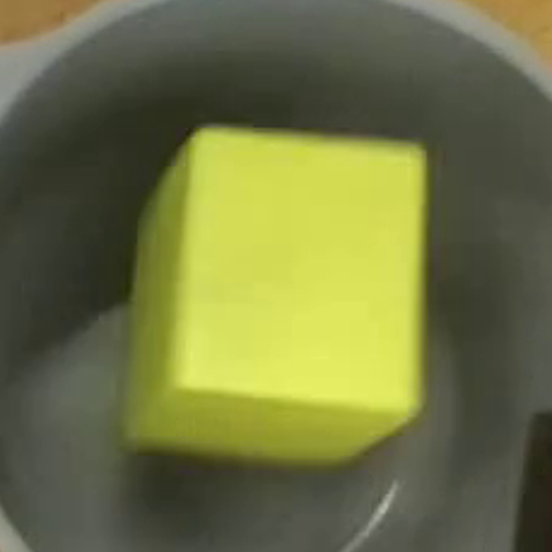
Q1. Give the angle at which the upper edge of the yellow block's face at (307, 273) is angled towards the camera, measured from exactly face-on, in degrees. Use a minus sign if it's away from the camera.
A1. -9

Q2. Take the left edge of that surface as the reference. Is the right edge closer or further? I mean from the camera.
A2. Further

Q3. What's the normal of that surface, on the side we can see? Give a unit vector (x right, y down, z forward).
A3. x=0.17, y=-0.16, z=-0.97

